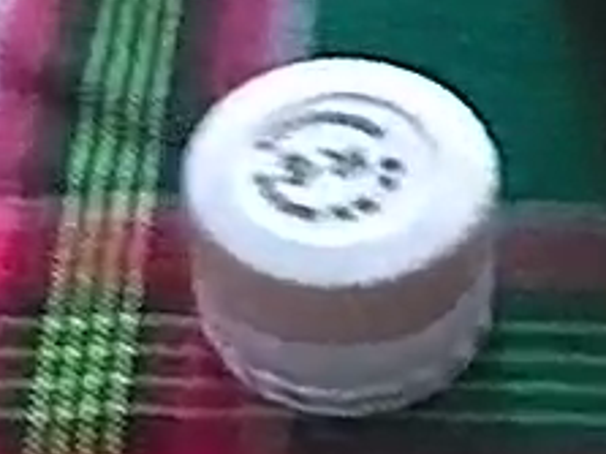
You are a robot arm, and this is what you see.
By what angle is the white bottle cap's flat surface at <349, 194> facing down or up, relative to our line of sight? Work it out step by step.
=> Normal (right, down, forward): (-0.06, -0.64, -0.77)
Result: up by 41 deg
